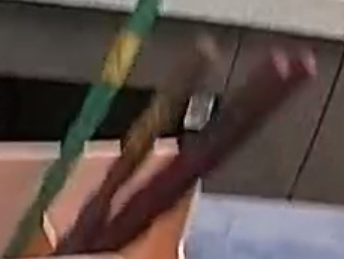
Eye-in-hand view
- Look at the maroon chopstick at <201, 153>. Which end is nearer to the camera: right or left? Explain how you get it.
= Ends: right <308, 49>; left <91, 255>
Axis, left to right (right, down, forward): x=0.65, y=-0.62, z=-0.44
Result: The right end.
